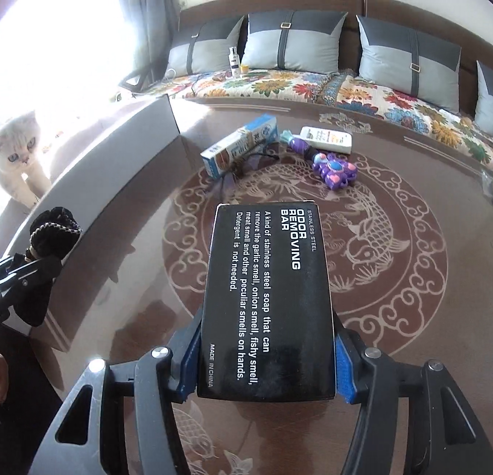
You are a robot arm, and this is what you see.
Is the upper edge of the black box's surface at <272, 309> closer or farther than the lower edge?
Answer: Farther.
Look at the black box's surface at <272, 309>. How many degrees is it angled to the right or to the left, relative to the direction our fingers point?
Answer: To the left by 4 deg.
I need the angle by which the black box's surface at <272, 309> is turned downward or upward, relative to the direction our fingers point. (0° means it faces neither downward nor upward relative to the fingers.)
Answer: Upward by 43 deg.
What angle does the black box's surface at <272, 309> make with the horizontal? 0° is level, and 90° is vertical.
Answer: 5 deg.
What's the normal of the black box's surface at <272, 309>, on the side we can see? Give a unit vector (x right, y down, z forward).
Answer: (-0.11, -0.52, -0.85)
